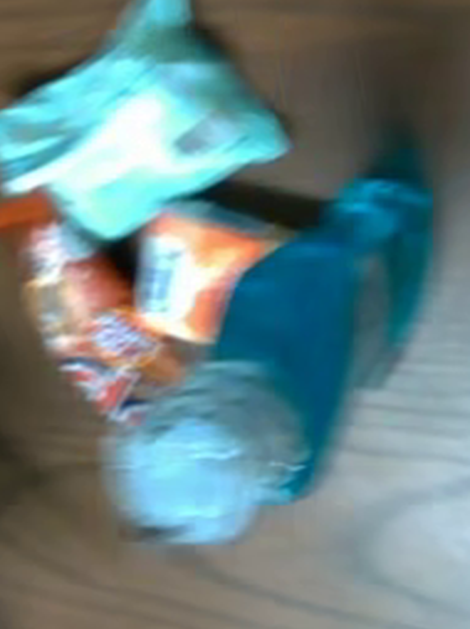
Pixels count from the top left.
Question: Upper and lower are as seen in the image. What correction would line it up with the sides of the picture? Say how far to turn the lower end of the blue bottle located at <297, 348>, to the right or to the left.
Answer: turn it right by 37°

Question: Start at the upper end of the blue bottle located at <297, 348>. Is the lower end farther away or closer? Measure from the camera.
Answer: closer

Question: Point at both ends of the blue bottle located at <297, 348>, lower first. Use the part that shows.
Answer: <150, 542> and <437, 162>

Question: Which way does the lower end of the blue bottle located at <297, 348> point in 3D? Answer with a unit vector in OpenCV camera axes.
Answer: x=-0.41, y=0.42, z=-0.81

